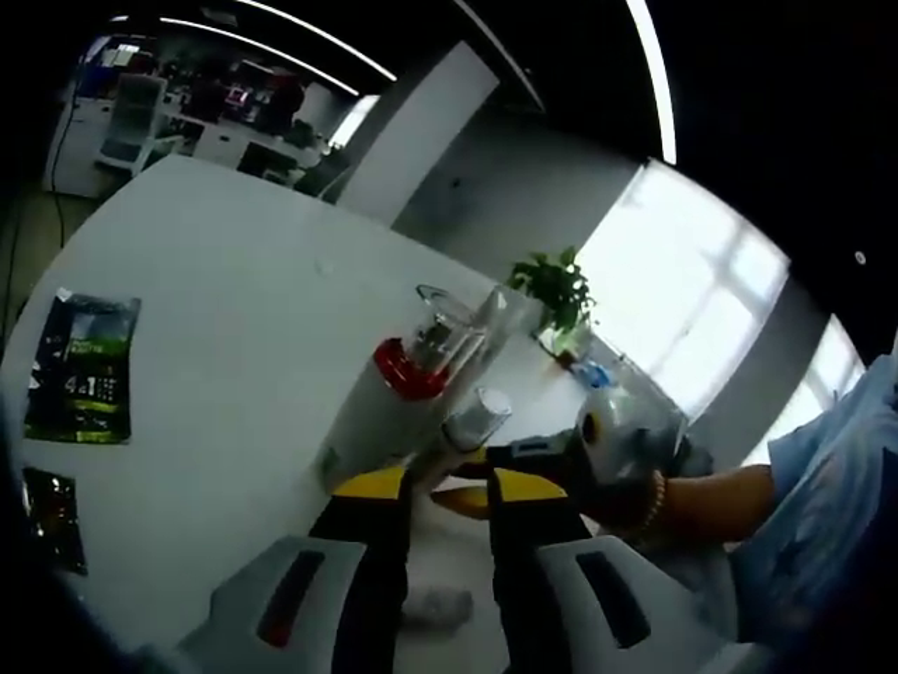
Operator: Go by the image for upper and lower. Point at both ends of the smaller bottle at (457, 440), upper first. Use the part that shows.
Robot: (502, 393) and (409, 486)
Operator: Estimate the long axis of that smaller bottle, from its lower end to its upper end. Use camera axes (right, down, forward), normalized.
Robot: [0.57, -0.75, -0.34]
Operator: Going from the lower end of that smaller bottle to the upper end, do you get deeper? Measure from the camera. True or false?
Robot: False
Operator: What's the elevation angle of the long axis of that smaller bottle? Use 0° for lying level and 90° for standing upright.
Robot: 89°
